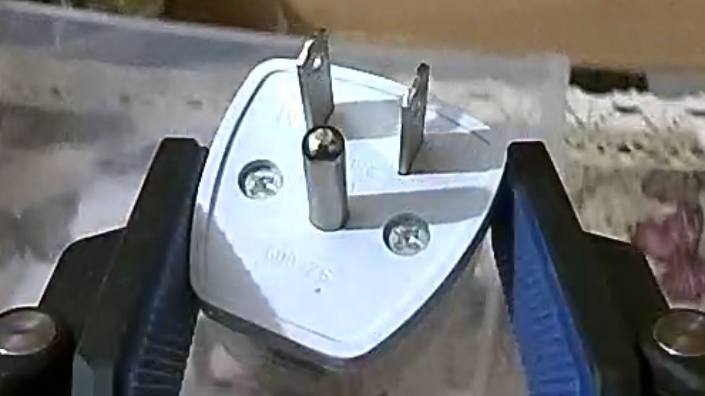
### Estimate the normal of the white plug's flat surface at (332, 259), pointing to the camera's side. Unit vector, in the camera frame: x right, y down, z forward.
(-0.15, -0.45, -0.88)

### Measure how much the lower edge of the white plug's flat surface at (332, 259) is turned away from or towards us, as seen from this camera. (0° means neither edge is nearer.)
towards by 23 deg

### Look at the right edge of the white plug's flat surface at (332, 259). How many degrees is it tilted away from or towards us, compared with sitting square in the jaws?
towards by 9 deg

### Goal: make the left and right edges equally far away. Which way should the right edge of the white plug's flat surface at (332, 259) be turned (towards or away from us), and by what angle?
turn it away from us by 10 deg

